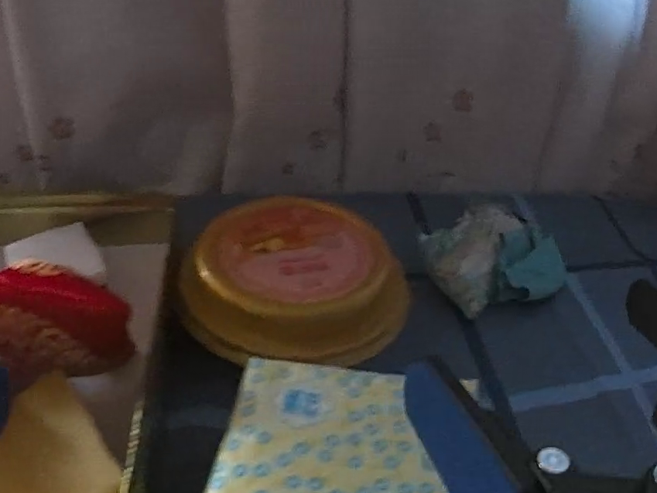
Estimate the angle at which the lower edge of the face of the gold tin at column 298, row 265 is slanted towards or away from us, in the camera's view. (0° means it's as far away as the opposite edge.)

50° towards.

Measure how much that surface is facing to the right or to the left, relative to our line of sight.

7° right.

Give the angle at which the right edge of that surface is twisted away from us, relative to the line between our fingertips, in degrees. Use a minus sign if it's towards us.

-3

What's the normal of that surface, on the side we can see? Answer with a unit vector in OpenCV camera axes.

(0.11, -0.78, -0.61)

